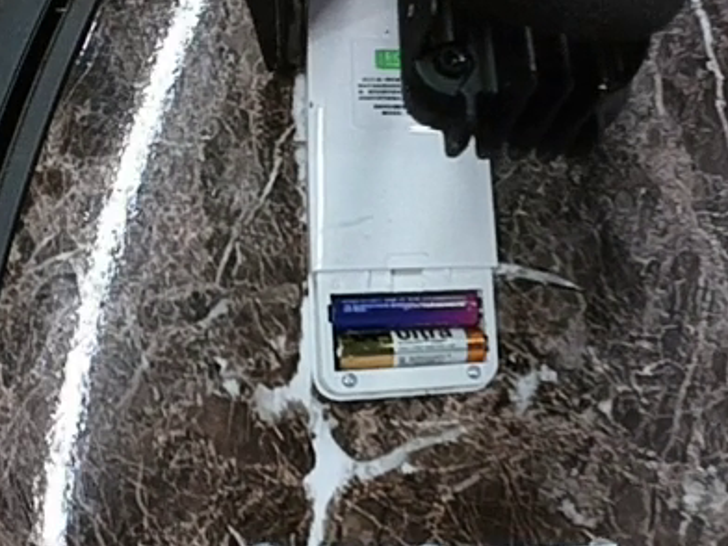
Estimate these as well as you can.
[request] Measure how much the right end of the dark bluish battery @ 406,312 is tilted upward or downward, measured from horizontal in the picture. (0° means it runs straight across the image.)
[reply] 2 deg up.
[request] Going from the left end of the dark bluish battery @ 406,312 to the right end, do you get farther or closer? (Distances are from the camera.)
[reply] Farther.
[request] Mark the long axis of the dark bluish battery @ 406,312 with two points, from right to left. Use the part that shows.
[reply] 481,310 and 331,314
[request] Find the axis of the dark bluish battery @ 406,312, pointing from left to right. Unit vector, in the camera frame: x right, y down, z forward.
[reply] [0.99, -0.01, 0.17]
